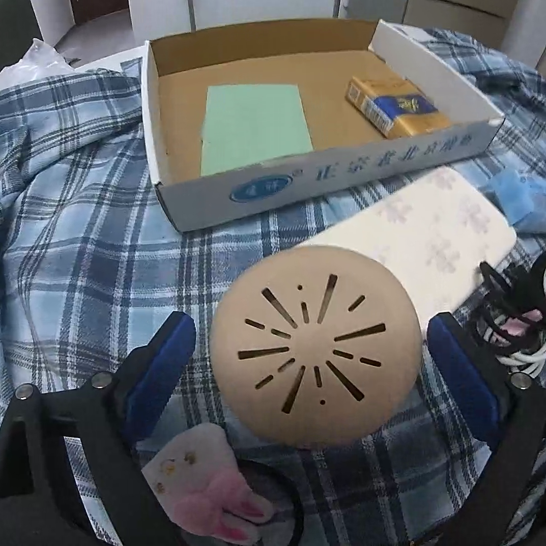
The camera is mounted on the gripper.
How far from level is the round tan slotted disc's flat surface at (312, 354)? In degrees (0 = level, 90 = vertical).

9 degrees.

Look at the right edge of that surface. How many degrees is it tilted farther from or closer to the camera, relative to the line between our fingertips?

Closer by 6 degrees.

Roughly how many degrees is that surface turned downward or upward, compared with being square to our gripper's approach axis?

Up by 43 degrees.

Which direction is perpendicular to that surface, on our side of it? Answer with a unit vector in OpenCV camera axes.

[-0.20, -0.33, -0.92]

